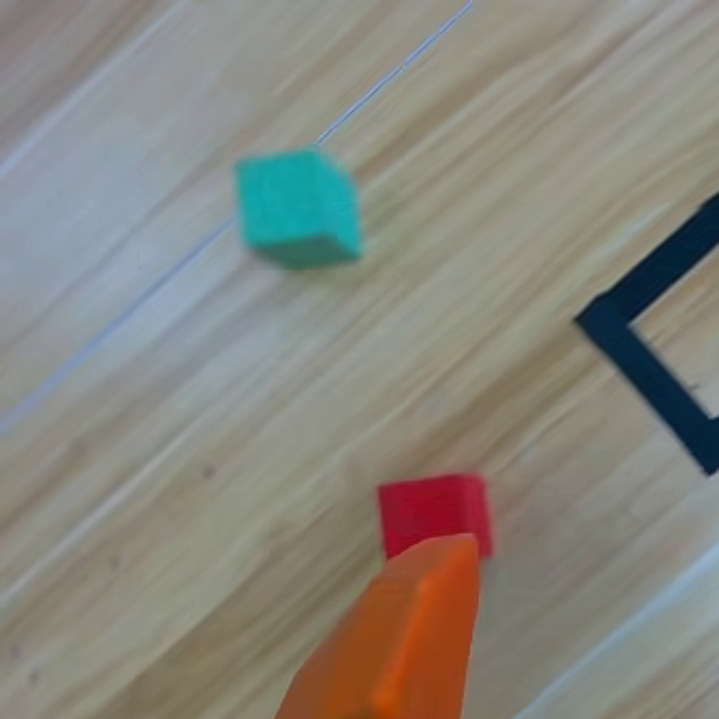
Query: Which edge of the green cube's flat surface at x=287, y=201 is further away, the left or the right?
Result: Left
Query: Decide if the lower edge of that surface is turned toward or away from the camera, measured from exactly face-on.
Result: Toward
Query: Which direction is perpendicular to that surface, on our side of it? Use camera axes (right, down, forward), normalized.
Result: [-0.41, -0.19, -0.89]
